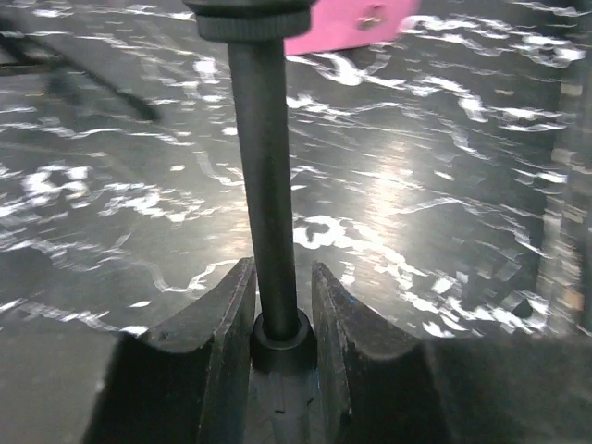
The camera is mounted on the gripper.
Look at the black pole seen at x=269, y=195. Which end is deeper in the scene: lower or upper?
Lower.
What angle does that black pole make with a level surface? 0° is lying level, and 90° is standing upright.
41 degrees.
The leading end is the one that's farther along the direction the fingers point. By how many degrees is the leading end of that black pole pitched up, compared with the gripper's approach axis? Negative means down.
75
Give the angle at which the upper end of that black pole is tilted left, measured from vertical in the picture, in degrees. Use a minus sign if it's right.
6
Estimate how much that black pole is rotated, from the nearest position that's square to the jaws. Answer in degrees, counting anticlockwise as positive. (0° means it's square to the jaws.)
4
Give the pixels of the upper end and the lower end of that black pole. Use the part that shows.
x=254, y=40 and x=284, y=340
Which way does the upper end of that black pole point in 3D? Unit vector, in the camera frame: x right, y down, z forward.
x=-0.05, y=-0.82, z=-0.57
